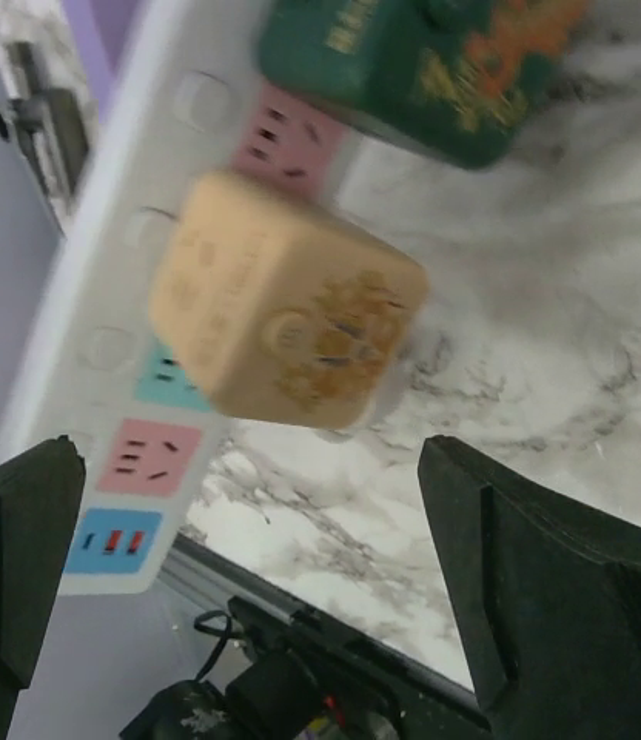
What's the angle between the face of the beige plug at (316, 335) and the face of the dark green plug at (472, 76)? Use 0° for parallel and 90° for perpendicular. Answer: 4 degrees
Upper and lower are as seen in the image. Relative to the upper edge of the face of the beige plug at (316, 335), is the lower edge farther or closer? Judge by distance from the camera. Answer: farther
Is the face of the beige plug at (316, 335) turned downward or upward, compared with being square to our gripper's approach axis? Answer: up
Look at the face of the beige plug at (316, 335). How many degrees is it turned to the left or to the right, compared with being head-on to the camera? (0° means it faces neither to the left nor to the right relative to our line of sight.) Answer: 30 degrees right
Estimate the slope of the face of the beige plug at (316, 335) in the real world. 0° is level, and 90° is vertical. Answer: 71 degrees
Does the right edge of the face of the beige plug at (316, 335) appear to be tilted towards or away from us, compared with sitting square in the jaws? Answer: away
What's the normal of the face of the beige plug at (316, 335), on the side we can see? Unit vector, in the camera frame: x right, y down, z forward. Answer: x=0.45, y=0.48, z=-0.75
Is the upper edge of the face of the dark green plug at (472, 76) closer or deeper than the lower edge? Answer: closer
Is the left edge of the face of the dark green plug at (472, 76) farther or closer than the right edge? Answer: closer
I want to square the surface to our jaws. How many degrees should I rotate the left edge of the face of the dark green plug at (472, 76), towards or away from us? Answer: turn it 20 degrees away from us
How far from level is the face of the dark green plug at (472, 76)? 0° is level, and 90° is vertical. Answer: 68 degrees
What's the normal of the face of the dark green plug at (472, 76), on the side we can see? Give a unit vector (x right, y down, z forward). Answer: x=0.40, y=0.53, z=-0.74
